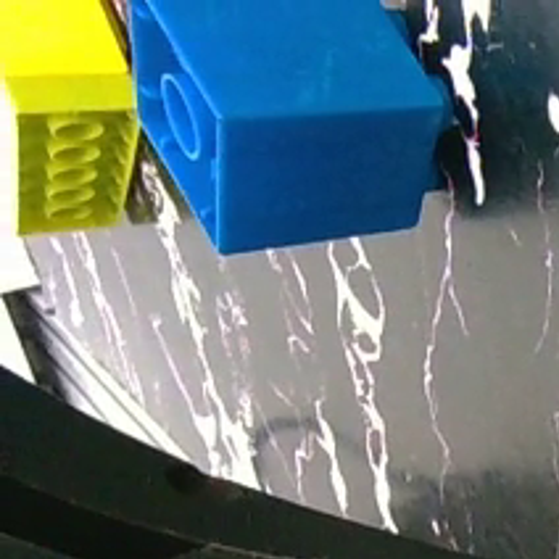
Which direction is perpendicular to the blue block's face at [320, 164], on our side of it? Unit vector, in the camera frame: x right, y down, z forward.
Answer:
(0.40, 0.69, -0.60)
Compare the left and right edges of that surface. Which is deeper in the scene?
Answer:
right
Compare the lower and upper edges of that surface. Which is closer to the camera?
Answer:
upper
